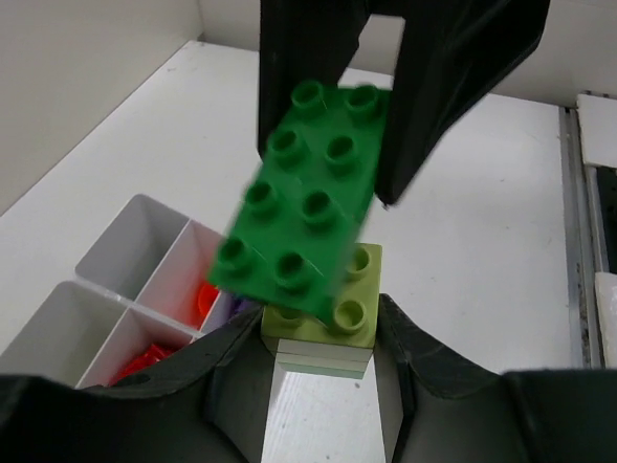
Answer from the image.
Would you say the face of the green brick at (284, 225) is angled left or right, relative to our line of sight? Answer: left
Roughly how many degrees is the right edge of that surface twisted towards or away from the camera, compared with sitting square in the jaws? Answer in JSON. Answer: {"direction": "towards", "degrees": 9}
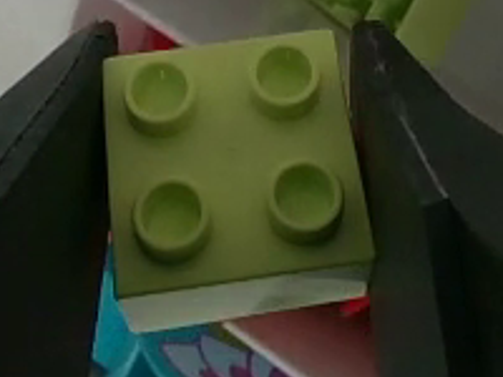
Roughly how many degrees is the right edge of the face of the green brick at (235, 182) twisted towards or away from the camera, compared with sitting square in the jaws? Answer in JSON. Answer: {"direction": "none", "degrees": 0}
